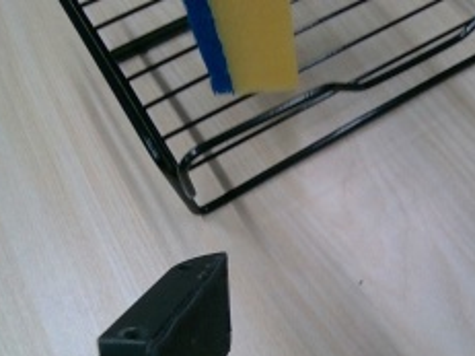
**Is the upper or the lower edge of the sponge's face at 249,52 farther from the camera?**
Lower

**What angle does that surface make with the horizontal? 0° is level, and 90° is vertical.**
85 deg

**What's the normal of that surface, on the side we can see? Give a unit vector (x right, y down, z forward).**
x=-0.07, y=0.80, z=-0.59

